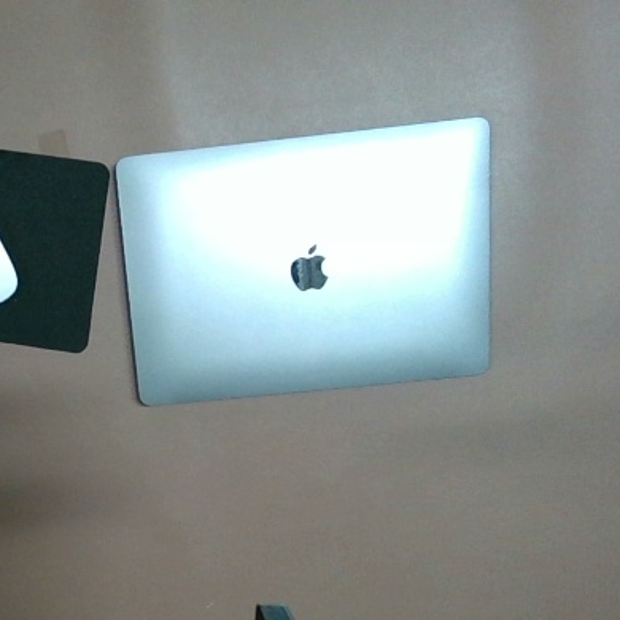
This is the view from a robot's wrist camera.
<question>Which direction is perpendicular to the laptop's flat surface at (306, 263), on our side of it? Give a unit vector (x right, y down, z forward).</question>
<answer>x=0.27, y=0.06, z=-0.96</answer>
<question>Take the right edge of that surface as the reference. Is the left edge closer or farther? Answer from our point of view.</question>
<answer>Closer.</answer>
